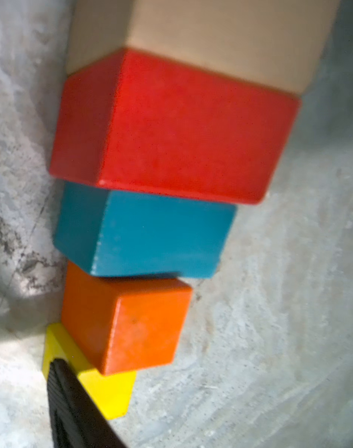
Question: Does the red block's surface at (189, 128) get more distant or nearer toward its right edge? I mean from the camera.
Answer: More distant.

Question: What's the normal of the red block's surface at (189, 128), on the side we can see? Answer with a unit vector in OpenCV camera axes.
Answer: x=0.72, y=0.27, z=-0.64

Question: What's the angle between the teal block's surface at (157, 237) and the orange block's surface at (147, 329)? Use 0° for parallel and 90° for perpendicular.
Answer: 1°.

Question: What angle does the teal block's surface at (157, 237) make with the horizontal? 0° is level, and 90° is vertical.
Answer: 0°.

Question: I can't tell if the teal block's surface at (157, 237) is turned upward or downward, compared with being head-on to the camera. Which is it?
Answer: Down.

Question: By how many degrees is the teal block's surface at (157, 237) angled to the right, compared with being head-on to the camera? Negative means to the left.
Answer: 47

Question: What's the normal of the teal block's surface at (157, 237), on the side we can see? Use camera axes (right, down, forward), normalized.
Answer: x=0.72, y=0.29, z=-0.63

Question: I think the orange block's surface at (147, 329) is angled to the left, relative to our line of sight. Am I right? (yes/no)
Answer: No.

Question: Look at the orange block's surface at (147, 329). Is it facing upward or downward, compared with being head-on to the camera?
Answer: Down.

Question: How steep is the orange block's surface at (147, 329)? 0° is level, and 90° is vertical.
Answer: 0°.

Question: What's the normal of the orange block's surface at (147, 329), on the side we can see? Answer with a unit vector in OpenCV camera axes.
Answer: x=0.73, y=0.28, z=-0.62

